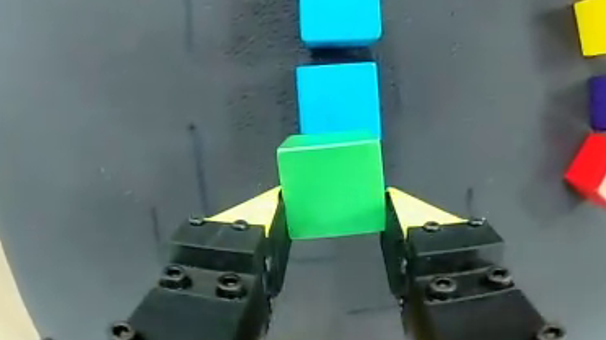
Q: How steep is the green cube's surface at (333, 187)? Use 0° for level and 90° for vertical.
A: 1 deg
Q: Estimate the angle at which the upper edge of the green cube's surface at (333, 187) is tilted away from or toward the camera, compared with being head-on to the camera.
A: 19 deg toward the camera
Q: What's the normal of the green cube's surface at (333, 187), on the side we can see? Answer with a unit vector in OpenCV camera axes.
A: [-0.10, 0.28, -0.96]
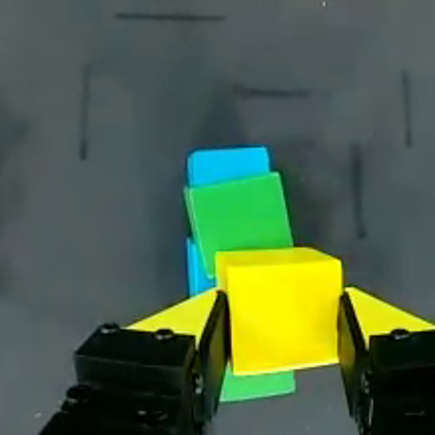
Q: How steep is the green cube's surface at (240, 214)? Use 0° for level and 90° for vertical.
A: 1 deg
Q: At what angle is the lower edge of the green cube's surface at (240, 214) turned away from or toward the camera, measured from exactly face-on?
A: 4 deg away from the camera
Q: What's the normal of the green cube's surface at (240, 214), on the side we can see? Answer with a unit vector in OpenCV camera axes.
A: [0.12, 0.07, -0.99]
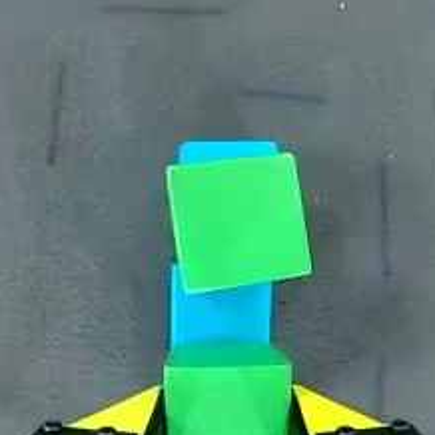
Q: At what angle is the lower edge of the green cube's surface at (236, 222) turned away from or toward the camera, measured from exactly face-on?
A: 3 deg toward the camera
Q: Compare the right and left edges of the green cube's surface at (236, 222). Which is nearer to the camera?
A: the left edge
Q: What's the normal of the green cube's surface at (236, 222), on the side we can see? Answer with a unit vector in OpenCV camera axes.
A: [0.11, -0.07, -0.99]
